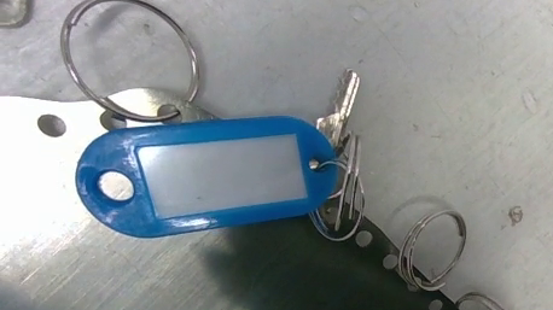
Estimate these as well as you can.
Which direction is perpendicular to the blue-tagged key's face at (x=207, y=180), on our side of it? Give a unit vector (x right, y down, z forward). [0.08, 0.07, -0.99]
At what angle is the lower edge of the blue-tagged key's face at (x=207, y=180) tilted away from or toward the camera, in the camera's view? 7 deg away.
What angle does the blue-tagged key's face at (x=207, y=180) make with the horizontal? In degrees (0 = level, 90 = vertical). 1 deg.
